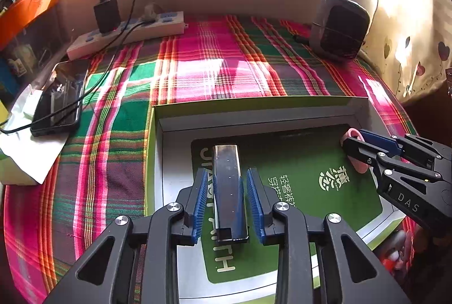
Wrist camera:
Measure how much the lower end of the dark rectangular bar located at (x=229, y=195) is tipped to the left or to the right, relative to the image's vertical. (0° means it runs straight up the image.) 7° to the right.
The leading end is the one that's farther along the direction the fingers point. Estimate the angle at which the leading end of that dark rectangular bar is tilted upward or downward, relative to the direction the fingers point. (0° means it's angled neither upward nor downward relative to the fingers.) 40° upward.
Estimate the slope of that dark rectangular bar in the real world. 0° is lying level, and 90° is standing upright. 0°.
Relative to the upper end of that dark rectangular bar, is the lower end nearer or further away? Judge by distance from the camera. Nearer.
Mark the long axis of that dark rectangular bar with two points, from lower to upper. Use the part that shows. (x=235, y=245) and (x=223, y=144)
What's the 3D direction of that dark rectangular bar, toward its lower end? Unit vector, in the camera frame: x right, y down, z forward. [0.11, 0.88, -0.46]
